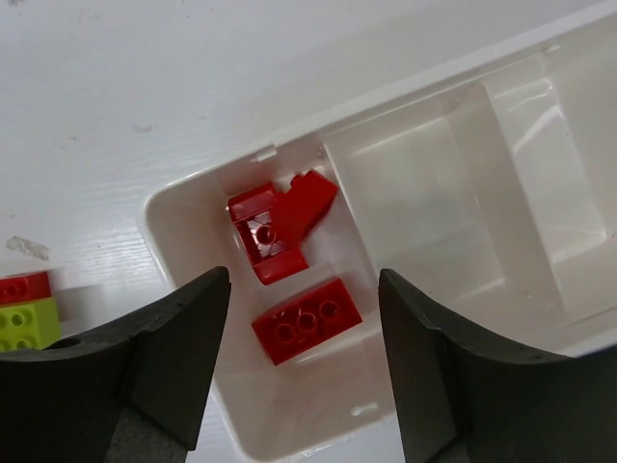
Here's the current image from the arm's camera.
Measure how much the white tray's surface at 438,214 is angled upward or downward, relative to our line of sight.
1° down.

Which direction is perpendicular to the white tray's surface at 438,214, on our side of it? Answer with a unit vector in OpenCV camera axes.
(0.00, 0.06, -1.00)

